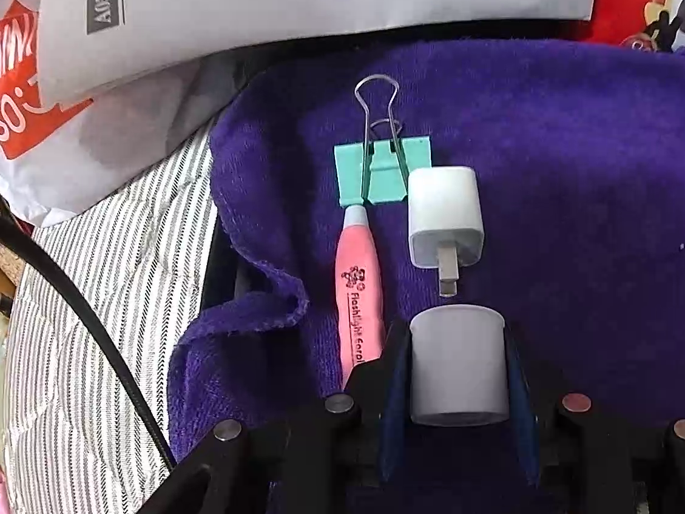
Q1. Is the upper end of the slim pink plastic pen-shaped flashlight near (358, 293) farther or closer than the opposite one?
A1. farther

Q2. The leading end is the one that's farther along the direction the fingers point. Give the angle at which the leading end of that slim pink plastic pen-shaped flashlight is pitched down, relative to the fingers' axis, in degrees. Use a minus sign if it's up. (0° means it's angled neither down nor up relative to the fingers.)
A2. -43

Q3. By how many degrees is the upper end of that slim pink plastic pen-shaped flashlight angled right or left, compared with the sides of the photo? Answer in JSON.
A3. {"direction": "left", "degrees": 2}

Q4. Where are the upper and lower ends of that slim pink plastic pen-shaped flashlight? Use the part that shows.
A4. (356, 206) and (363, 380)

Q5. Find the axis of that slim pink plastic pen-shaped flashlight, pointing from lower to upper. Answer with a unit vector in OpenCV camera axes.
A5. (0.00, -0.87, 0.50)

